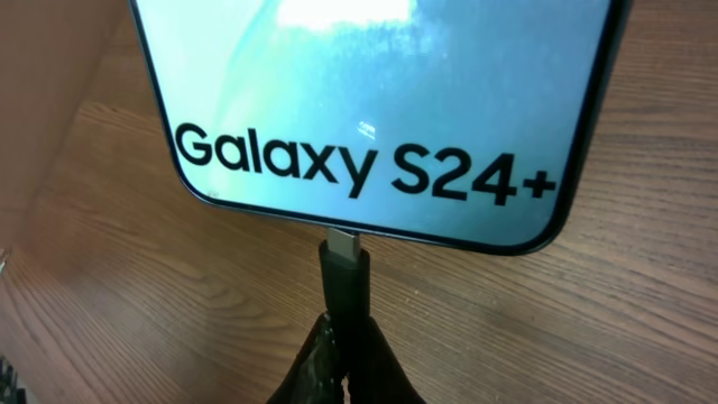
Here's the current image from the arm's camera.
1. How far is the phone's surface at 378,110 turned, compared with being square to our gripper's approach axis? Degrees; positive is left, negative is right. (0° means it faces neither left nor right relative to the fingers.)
15
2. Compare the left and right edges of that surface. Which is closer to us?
right
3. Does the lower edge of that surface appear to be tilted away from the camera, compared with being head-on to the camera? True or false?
true
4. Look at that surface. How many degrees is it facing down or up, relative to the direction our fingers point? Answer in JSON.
{"direction": "none", "degrees": 0}
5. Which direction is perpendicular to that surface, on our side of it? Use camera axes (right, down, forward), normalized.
x=-0.25, y=0.41, z=-0.88
